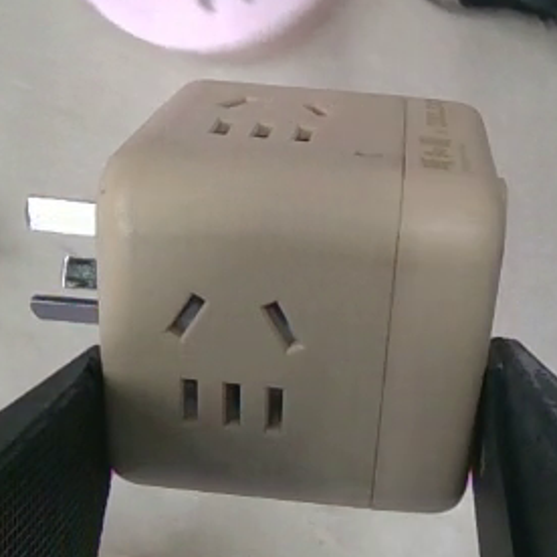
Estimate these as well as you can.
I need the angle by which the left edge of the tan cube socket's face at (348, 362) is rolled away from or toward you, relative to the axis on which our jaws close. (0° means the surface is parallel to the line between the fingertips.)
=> 3 degrees away
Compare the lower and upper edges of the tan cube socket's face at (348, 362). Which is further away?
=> Lower
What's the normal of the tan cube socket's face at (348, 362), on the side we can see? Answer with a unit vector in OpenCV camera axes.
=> x=-0.13, y=0.40, z=-0.91
